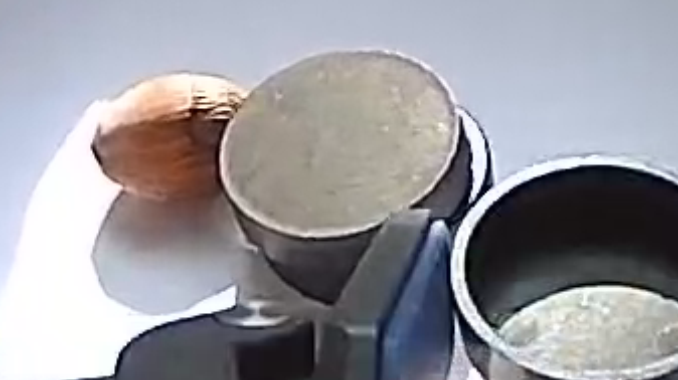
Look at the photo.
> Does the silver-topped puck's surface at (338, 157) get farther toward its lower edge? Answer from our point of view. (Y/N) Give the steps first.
Normal (right, down, forward): x=-0.24, y=-0.59, z=-0.77
Result: N
